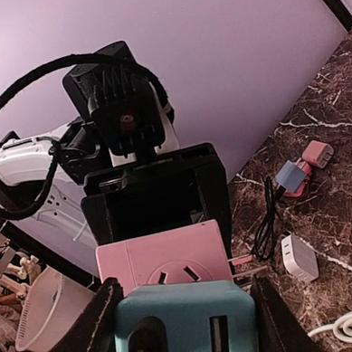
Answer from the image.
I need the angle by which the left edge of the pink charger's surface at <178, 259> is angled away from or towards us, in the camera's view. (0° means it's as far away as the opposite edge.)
away from us by 1 degree

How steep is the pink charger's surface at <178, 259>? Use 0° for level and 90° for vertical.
58 degrees

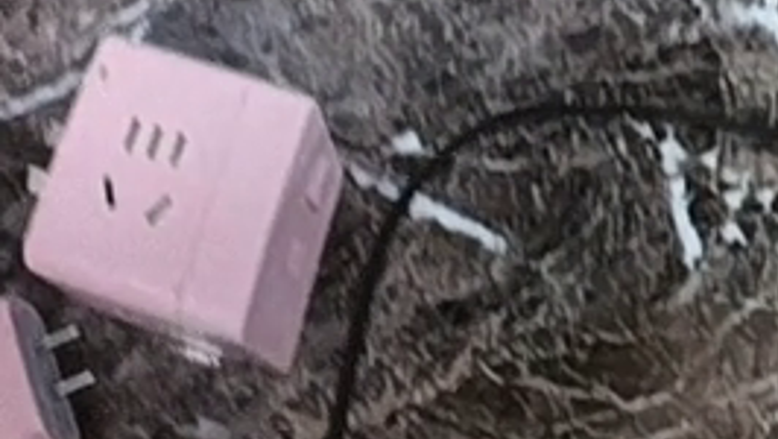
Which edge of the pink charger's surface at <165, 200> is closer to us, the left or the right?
the right edge

